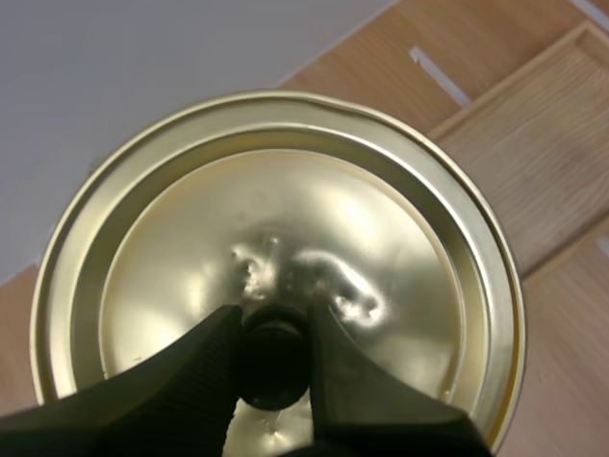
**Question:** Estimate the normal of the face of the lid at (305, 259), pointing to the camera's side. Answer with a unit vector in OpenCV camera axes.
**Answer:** x=-0.03, y=0.06, z=-1.00

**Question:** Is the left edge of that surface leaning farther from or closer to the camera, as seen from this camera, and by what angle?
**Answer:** 2° farther.

